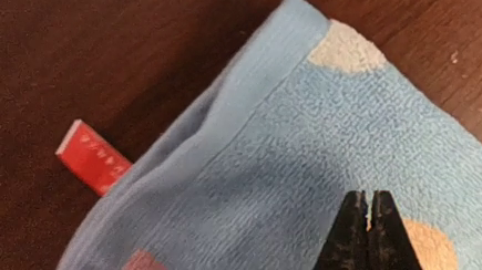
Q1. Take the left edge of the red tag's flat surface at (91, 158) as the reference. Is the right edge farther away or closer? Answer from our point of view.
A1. Closer.

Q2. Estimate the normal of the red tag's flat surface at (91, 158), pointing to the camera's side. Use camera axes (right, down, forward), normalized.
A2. [-0.07, 0.04, -1.00]

